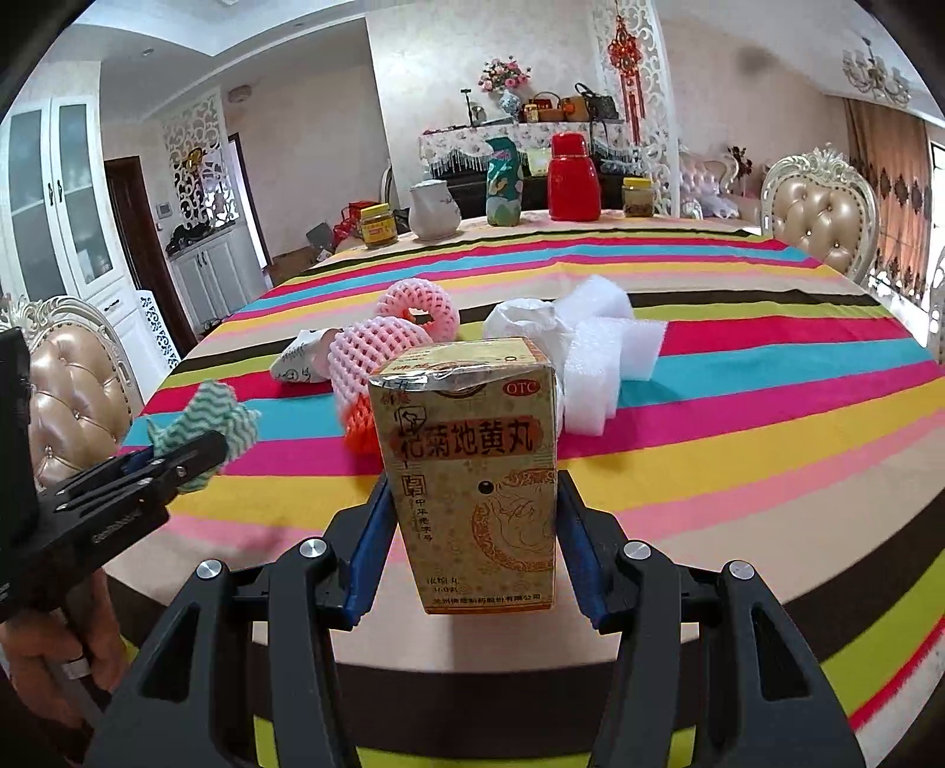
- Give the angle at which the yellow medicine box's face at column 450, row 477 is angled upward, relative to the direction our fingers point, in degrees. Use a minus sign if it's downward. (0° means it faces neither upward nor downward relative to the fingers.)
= -1
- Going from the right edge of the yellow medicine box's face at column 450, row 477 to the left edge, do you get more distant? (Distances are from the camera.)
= Yes.
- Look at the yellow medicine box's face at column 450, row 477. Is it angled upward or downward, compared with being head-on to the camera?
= Downward.
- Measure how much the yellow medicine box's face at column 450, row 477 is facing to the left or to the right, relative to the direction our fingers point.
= To the left by 4 degrees.
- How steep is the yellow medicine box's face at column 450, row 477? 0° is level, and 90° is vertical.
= 70 degrees.
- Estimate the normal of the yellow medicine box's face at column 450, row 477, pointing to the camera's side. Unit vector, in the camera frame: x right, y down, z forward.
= x=-0.07, y=0.25, z=-0.96
